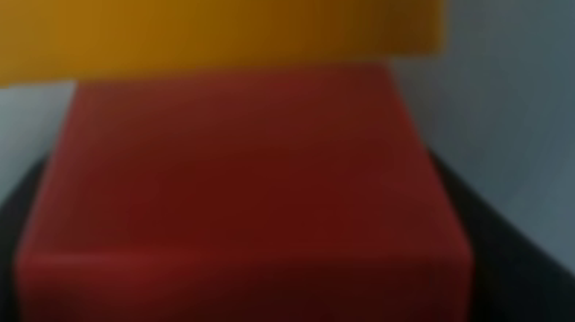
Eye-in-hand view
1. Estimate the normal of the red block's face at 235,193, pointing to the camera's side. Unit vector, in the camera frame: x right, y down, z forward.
x=0.04, y=-0.74, z=-0.67
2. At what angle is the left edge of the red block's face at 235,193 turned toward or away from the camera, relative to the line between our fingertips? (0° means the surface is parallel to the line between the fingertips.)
1 degree away
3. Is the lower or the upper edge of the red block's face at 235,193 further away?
Upper
